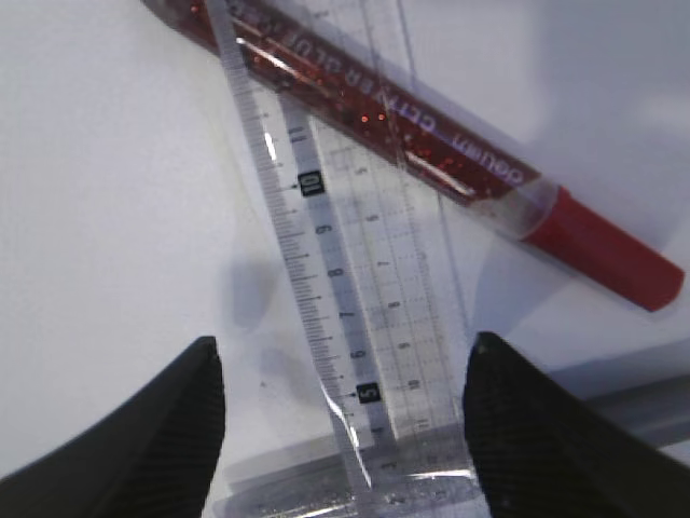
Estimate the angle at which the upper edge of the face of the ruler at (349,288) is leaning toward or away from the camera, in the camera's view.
toward by 22 deg
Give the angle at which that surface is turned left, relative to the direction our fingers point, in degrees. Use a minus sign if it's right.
0
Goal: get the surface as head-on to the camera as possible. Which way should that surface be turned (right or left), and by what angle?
turn it left by 2 deg
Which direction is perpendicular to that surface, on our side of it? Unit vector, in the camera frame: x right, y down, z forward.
[0.02, 0.32, -0.95]
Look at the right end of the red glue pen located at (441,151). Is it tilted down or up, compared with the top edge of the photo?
down
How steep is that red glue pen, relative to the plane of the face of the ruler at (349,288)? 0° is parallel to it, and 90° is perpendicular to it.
3 deg
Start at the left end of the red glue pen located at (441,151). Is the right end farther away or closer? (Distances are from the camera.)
farther away
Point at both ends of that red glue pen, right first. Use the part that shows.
(675,297) and (221,12)
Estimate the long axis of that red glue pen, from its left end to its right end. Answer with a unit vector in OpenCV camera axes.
[0.86, 0.50, 0.12]
